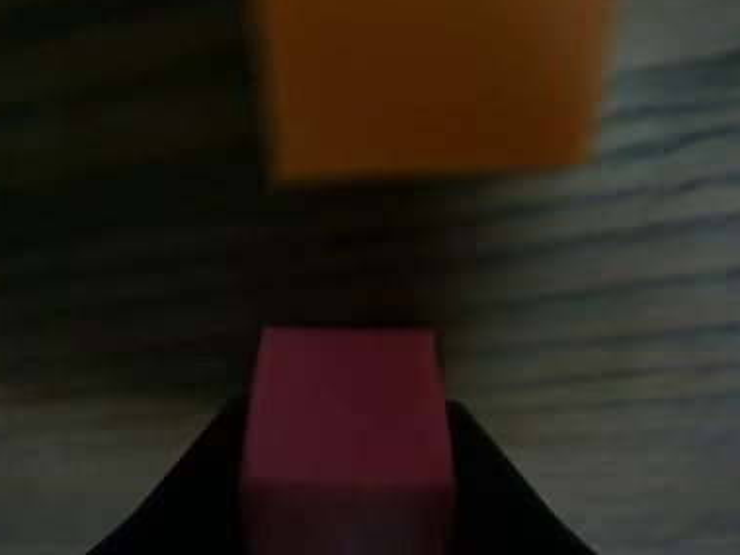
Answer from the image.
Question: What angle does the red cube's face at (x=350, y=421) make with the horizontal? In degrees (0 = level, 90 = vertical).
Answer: 87°

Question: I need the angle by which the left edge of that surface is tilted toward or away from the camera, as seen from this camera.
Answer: 1° toward

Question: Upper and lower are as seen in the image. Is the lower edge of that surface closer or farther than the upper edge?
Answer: Closer

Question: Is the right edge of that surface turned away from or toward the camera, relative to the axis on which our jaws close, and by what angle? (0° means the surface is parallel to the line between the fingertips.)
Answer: 1° away

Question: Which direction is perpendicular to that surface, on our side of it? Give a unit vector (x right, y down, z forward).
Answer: [0.03, -0.76, -0.64]

